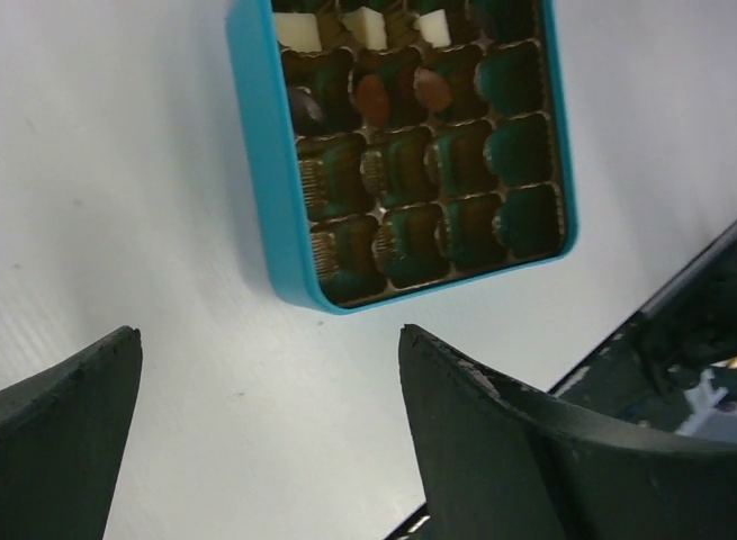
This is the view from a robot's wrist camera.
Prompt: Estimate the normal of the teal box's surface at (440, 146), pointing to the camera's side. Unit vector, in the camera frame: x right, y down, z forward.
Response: (0.28, 0.11, -0.95)

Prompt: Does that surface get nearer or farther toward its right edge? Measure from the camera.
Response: farther

